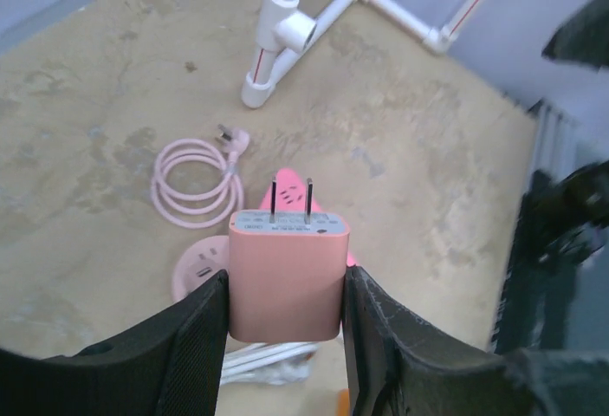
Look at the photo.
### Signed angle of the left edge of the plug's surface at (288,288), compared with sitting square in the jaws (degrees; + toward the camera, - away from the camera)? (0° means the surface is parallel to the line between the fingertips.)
5

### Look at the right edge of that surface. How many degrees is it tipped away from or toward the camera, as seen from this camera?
away by 3 deg

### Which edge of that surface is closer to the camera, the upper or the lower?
upper

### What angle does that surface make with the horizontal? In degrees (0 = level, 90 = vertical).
40 deg

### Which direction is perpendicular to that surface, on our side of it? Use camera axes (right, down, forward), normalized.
(0.08, 0.24, -0.97)

